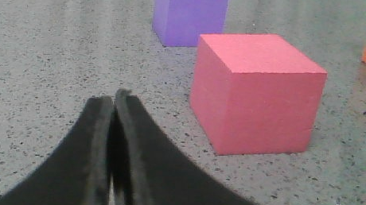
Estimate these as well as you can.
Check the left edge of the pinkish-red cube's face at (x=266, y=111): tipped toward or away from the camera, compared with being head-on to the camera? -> toward
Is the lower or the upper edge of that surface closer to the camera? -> upper
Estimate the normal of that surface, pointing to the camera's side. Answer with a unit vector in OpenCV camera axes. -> x=0.24, y=0.54, z=-0.81
